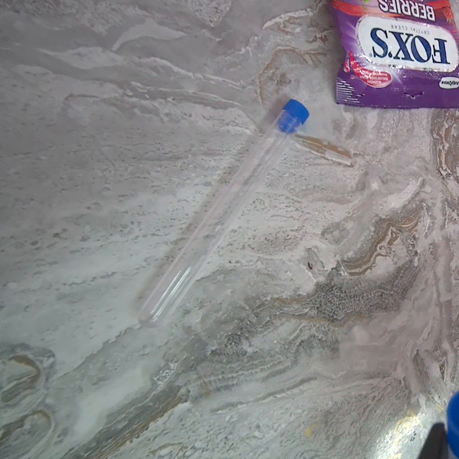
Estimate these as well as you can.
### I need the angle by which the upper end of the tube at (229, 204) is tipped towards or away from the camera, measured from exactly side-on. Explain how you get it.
Ends: upper (300, 103); lower (146, 324)
Axis, lower to upper (right, down, forward): (0.51, -0.85, 0.11)
Result: 10 deg away from the camera.

